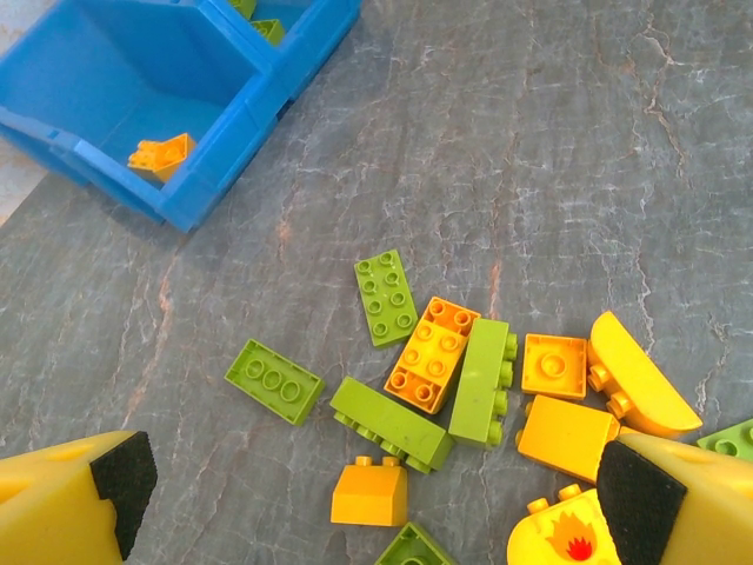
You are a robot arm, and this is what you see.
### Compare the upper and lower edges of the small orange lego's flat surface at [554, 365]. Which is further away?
the upper edge

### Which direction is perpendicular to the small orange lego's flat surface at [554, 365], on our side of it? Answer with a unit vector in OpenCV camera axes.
x=-0.36, y=-0.42, z=-0.83

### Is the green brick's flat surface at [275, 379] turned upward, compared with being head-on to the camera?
yes

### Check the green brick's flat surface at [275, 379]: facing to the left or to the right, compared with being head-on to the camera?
to the left

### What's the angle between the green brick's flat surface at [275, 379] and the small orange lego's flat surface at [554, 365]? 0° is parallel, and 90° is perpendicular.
5 deg

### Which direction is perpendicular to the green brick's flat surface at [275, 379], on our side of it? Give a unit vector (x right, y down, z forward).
x=-0.28, y=-0.43, z=-0.86

